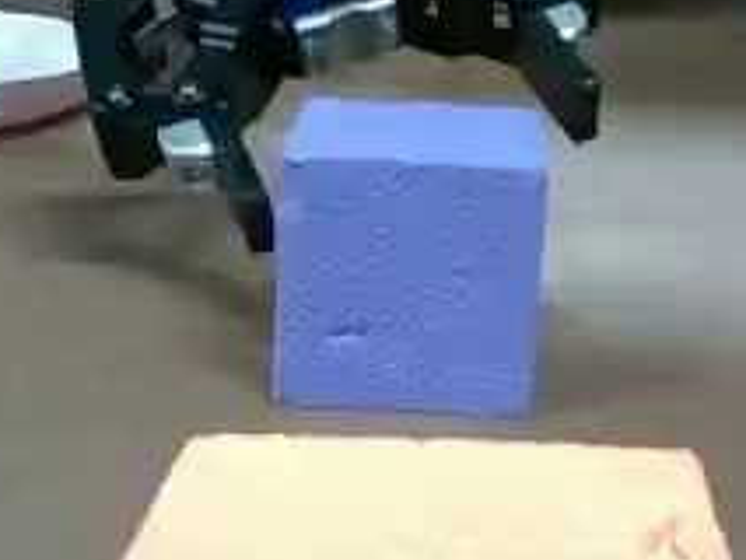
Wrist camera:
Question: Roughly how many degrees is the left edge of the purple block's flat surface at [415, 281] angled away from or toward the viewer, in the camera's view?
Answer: away from the viewer by 3 deg

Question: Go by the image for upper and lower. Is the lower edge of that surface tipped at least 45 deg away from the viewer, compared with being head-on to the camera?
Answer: no

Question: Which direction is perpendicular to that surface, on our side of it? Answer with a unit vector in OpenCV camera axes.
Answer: [-0.07, 0.38, -0.92]

